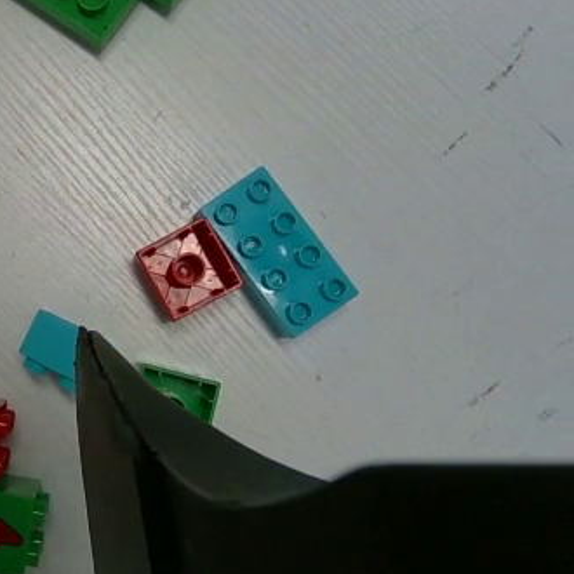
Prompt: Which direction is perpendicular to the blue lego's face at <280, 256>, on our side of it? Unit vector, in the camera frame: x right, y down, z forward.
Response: x=0.27, y=-0.07, z=-0.96

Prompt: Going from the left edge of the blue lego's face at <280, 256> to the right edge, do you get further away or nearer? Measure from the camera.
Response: Further away

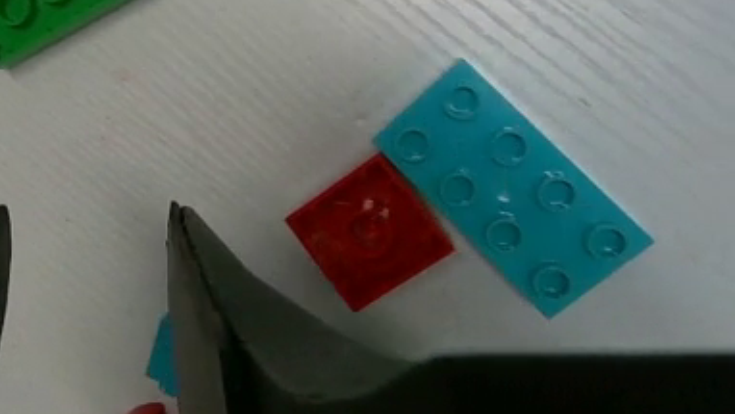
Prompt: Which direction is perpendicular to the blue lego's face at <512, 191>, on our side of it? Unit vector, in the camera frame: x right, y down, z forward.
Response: x=-0.02, y=0.17, z=-0.99

